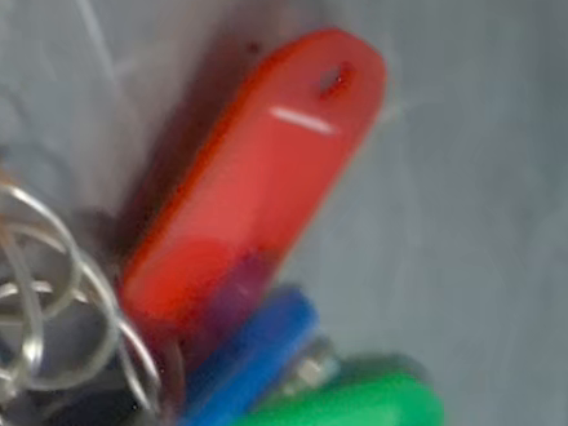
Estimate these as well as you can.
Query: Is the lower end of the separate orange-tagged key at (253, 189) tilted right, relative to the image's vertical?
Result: no
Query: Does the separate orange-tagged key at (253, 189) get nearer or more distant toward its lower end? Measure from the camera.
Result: more distant
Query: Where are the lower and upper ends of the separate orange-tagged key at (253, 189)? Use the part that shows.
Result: (152, 341) and (354, 36)
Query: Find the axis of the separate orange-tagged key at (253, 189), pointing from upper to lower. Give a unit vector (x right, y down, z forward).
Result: (-0.57, 0.81, 0.14)
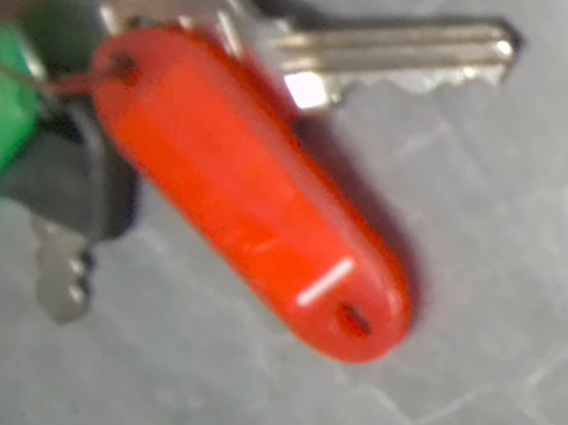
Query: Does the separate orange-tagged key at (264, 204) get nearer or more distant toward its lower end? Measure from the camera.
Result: nearer
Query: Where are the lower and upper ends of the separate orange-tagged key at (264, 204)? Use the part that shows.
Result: (387, 350) and (121, 34)
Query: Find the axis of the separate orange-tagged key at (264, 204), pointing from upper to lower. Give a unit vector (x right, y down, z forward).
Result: (0.55, 0.82, -0.13)
